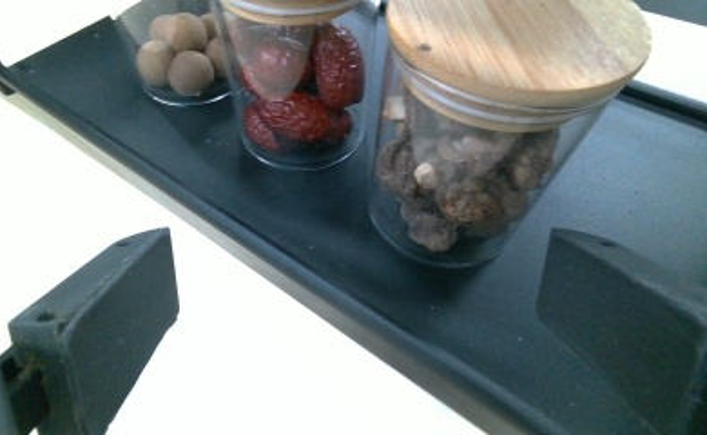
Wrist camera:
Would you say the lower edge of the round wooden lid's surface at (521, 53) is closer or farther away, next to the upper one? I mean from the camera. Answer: Closer.
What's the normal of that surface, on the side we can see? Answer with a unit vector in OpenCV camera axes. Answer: x=0.05, y=-0.56, z=-0.83
